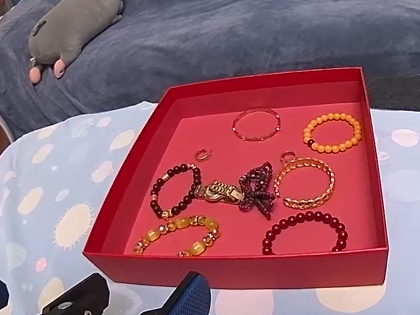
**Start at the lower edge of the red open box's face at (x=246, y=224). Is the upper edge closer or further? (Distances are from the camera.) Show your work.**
Normal (right, down, forward): x=-0.31, y=-0.73, z=-0.60
Result: further

